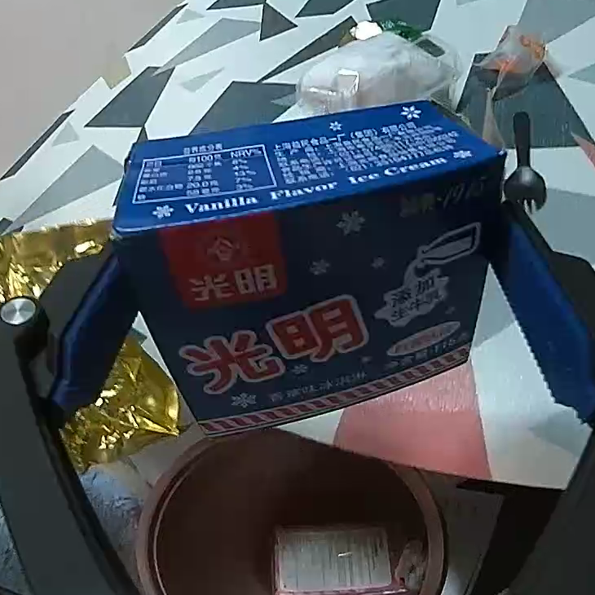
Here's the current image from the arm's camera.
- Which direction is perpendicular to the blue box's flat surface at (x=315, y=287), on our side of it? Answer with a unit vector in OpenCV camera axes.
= x=0.22, y=0.68, z=-0.70
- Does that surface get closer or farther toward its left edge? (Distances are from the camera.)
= Closer.
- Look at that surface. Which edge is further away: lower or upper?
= Lower.
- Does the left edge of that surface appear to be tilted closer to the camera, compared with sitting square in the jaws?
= Yep.
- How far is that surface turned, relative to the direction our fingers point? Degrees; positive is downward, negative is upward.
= 5
